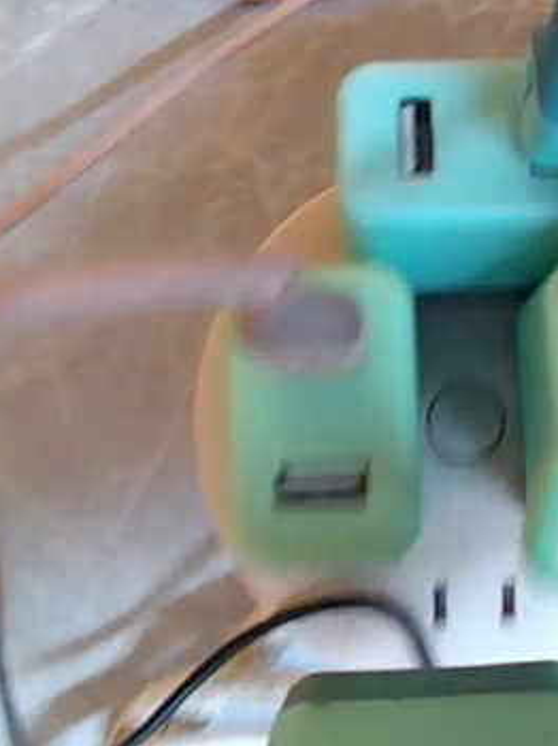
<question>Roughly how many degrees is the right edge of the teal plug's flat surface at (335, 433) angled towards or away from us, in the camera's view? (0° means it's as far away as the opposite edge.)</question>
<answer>Towards us by 3°.</answer>
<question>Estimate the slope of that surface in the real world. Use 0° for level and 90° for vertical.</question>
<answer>2°.</answer>
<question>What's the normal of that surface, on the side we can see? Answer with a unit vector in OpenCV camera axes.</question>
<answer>(-0.11, -0.05, -0.99)</answer>
